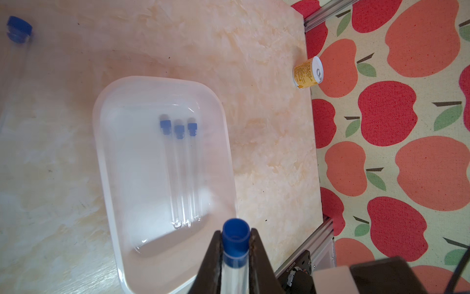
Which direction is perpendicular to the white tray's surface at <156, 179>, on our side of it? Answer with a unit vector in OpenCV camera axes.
x=0.63, y=-0.03, z=-0.77
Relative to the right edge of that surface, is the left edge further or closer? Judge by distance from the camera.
closer
